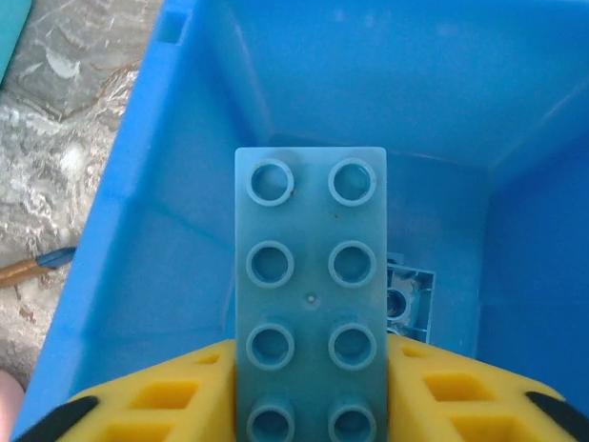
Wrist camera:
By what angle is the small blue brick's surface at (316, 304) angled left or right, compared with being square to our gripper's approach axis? 0°.
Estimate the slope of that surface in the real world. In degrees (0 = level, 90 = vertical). 14°.
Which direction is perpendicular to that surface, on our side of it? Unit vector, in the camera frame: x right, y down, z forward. [-0.04, -0.01, -1.00]
